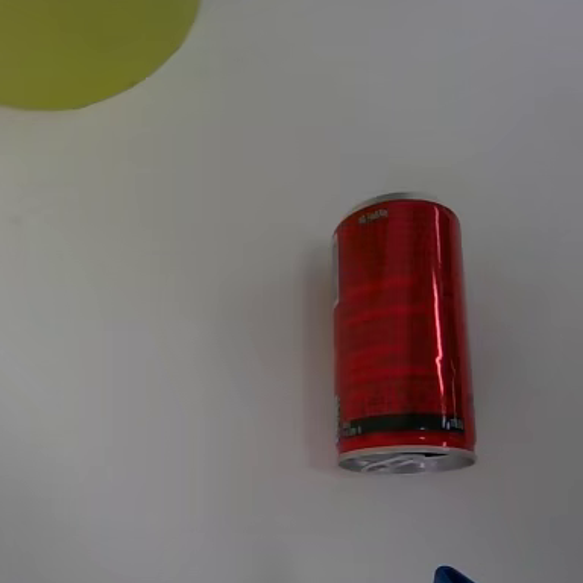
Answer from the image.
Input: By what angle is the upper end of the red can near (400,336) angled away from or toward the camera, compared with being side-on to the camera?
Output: Away from the camera by 23°.
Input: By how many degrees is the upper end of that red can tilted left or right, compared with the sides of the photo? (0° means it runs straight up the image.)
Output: Left by 1°.
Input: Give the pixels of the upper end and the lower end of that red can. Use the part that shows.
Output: (398,193) and (402,471)
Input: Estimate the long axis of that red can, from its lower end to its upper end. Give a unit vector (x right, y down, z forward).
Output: x=0.02, y=-0.90, z=0.44
